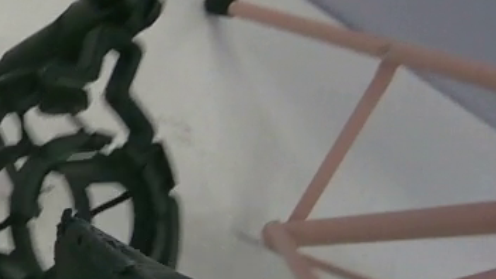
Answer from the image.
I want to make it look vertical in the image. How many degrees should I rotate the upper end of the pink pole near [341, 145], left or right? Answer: turn it left by 32°
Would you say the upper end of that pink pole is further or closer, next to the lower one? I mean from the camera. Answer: closer
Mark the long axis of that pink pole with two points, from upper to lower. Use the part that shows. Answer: [393, 62] and [294, 222]
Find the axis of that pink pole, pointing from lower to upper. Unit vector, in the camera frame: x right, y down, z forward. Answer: x=0.42, y=-0.89, z=-0.20
